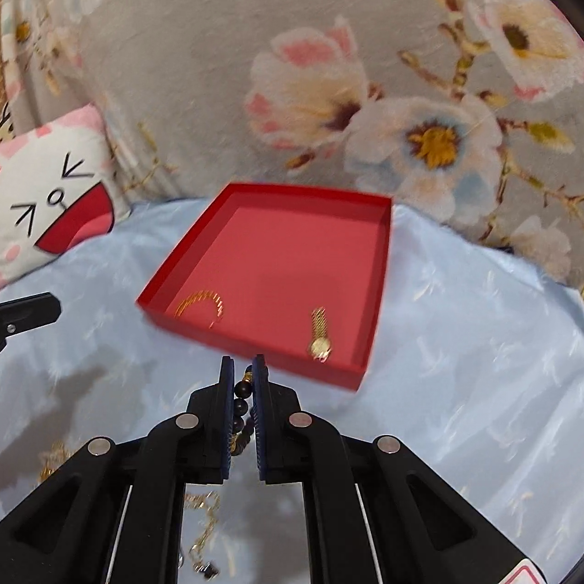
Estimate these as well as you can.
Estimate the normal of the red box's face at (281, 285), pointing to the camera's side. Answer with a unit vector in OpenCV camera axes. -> (-0.09, -0.62, -0.78)
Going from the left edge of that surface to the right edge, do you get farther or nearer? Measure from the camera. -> Nearer.
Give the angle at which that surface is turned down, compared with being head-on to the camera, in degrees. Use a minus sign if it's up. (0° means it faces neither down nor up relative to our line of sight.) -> -40
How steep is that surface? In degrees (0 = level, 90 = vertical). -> 11°.
